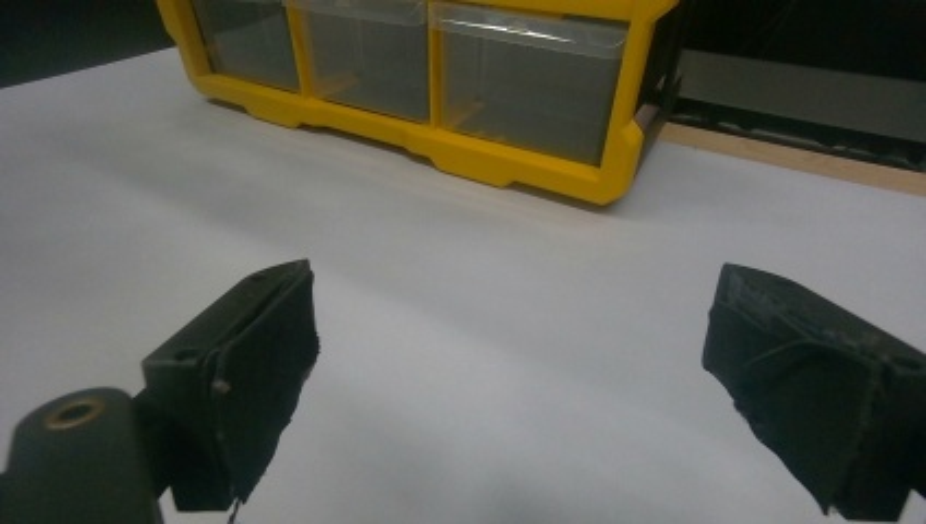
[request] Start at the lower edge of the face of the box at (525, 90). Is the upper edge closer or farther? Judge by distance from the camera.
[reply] Closer.
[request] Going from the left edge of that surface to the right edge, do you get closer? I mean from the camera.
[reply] Yes.
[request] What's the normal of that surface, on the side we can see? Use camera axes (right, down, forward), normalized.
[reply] [-0.51, 0.55, -0.66]
